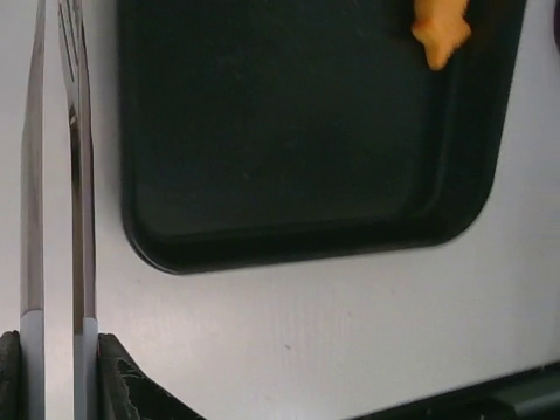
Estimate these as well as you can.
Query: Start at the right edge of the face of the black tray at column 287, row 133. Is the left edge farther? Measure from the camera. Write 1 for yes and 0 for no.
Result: 0
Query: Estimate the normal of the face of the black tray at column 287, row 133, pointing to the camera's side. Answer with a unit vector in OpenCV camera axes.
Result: x=0.57, y=0.12, z=-0.81
